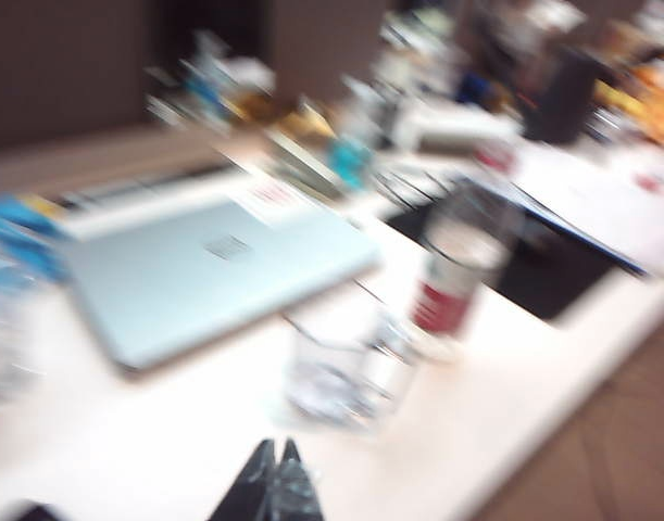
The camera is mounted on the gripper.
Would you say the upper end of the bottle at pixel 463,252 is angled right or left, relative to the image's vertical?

right

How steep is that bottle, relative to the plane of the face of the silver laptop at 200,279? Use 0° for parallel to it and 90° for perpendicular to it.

83°

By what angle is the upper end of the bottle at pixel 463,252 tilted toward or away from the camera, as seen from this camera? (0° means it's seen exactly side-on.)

26° toward

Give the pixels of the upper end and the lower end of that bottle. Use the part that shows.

505,143 and 423,355

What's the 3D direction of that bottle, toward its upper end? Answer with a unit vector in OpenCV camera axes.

x=0.19, y=-0.84, z=-0.50

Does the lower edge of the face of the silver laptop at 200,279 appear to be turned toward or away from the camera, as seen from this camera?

toward

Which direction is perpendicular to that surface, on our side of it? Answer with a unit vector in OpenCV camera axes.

x=0.10, y=-0.81, z=-0.58

